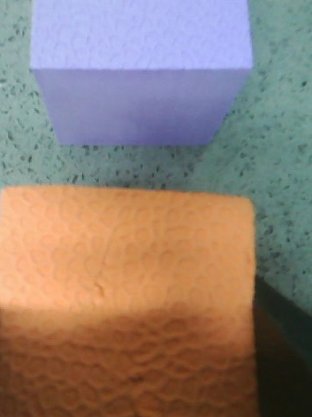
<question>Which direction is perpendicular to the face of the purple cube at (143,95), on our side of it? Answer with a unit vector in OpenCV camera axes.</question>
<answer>[0.01, 0.98, -0.21]</answer>
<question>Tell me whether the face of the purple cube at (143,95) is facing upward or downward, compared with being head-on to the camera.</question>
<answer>Downward</answer>
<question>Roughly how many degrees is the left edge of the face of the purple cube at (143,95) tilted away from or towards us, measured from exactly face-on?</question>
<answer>1 deg towards us</answer>
